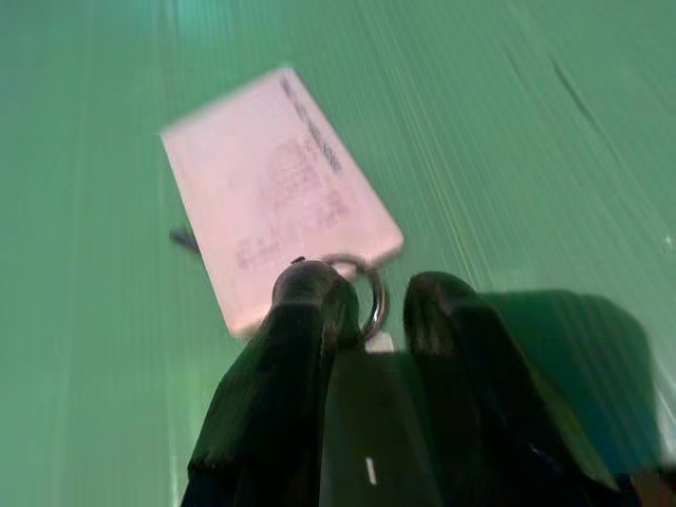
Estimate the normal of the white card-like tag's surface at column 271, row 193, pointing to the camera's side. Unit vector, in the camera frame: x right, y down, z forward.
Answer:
(-0.29, -0.36, -0.89)
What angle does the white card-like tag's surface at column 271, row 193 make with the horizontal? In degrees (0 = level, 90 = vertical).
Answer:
2°
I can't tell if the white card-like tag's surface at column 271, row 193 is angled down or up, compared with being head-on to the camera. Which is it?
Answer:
up
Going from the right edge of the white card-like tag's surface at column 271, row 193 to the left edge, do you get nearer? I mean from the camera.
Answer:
no
